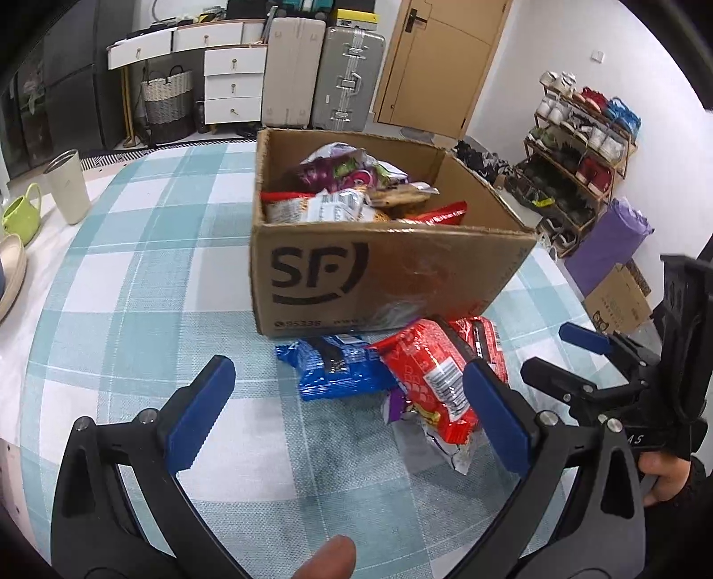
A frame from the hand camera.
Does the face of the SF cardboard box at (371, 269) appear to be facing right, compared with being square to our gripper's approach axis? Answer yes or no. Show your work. Normal (right, down, forward): x=0.22, y=0.79, z=-0.58
Fingers: x=-0.03, y=-0.30, z=0.95
Result: yes
